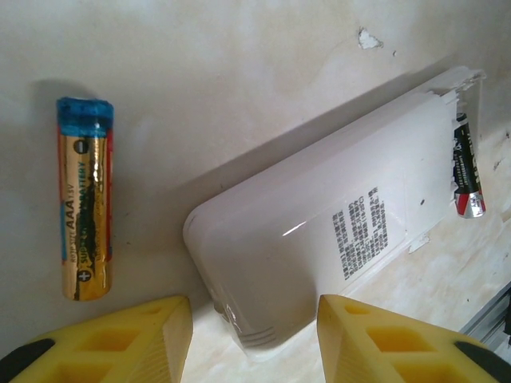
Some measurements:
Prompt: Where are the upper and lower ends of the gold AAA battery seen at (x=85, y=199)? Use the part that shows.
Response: (x=86, y=98) and (x=86, y=300)

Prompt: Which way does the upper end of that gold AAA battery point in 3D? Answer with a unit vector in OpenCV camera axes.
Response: [0.13, -0.96, -0.23]

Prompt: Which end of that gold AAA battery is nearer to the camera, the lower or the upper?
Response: The upper end

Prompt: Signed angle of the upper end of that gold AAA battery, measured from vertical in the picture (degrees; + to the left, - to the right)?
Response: 0

